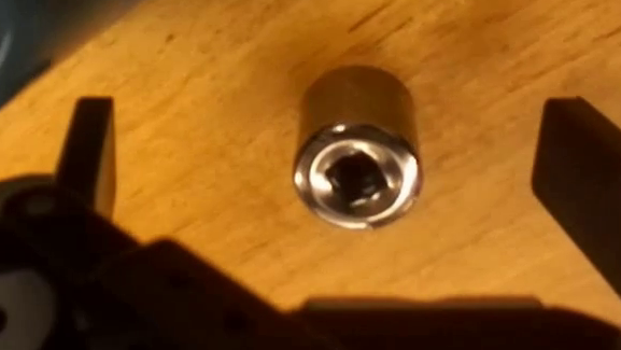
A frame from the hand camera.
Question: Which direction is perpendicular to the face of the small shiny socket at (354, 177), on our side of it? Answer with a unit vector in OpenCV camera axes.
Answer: [-0.11, 0.43, -0.90]

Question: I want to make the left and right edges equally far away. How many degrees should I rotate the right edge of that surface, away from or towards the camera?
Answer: Turn it away from the camera by 4°.

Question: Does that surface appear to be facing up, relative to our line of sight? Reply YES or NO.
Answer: NO

